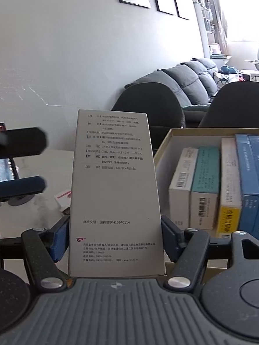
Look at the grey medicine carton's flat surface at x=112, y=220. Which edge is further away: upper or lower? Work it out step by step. Normal (right, down, forward): x=0.16, y=-0.45, z=-0.88
Result: upper
